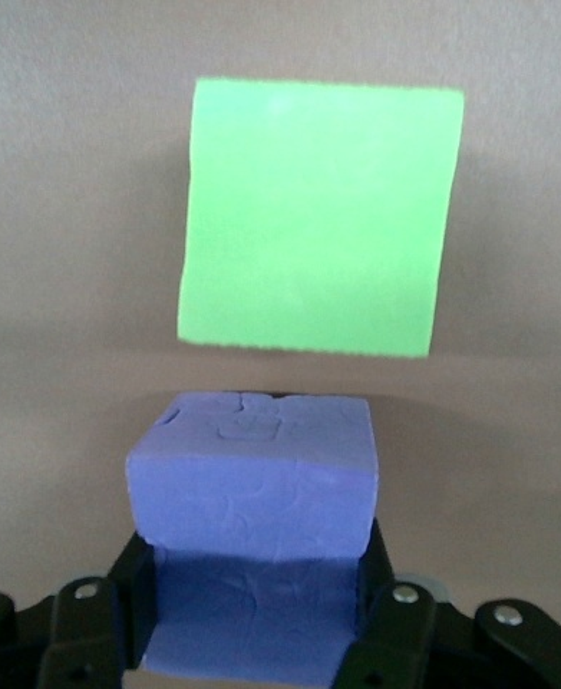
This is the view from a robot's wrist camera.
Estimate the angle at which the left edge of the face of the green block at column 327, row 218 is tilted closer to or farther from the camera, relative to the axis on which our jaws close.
farther by 2°
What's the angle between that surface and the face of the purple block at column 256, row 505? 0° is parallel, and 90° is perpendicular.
3°
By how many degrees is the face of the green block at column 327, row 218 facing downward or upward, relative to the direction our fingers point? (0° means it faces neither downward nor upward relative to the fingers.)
down by 10°
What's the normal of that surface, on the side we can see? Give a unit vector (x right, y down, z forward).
(-0.06, 0.25, -0.97)
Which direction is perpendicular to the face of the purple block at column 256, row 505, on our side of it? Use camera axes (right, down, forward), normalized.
(-0.10, 0.26, -0.96)
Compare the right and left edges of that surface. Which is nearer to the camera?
right
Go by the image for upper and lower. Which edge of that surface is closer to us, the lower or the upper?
upper
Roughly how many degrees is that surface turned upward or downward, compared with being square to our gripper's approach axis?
down by 11°
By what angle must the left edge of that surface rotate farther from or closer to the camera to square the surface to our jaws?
turn it closer to the camera by 5°
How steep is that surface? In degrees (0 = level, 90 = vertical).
4°
